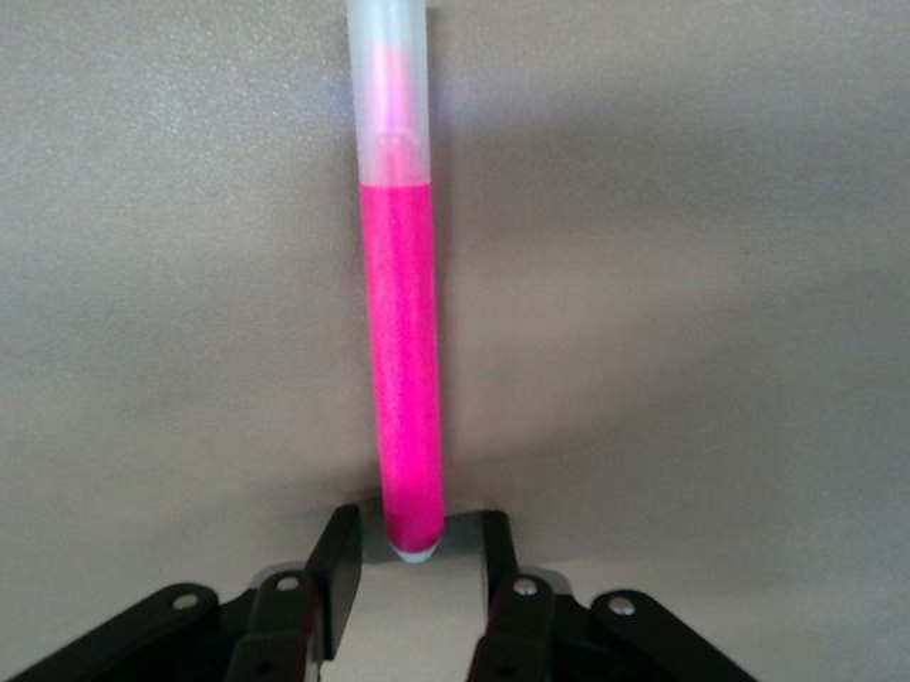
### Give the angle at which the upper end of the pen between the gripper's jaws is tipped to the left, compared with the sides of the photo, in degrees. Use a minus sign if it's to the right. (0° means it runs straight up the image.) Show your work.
Ends: upper (x=385, y=0); lower (x=417, y=562)
Result: 3

